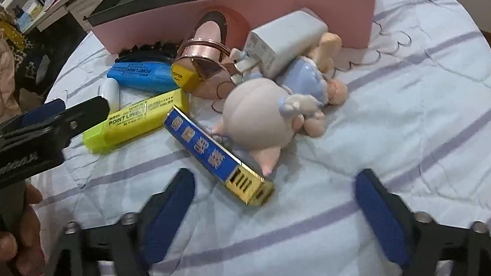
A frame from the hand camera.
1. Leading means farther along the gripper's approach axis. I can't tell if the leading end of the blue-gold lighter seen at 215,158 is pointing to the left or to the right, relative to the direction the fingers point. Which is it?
Left
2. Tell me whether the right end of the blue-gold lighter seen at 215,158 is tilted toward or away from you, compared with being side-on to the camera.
Toward
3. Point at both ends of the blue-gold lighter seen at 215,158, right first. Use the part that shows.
265,201 and 169,112
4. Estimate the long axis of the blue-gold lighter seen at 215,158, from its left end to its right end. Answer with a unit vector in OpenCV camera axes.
(0.69, 0.53, -0.48)
